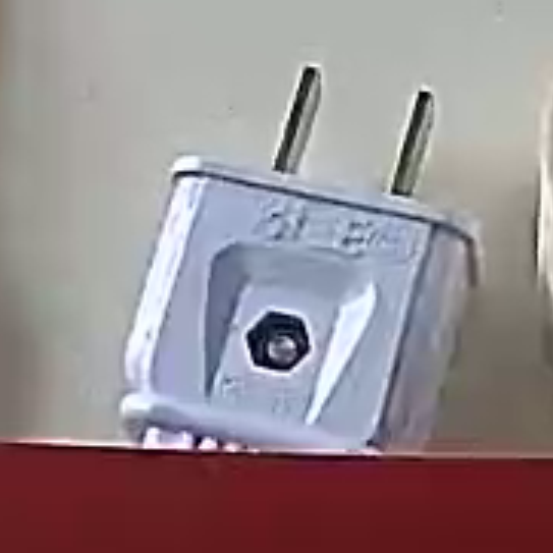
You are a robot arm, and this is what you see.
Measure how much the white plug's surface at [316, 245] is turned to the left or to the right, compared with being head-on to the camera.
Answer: Left by 8°.
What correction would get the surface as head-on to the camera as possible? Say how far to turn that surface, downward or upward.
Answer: Turn it down by 20°.
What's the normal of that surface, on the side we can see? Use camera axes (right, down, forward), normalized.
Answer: x=-0.15, y=-0.33, z=-0.93
